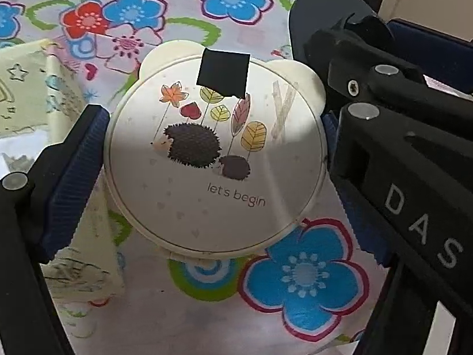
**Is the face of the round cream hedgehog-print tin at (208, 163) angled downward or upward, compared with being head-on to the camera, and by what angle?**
15 degrees up

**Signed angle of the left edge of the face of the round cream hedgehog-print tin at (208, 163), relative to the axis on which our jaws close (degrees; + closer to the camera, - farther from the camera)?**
-1

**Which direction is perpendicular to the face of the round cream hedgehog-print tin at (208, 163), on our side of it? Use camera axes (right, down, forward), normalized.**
x=0.06, y=-0.22, z=-0.97

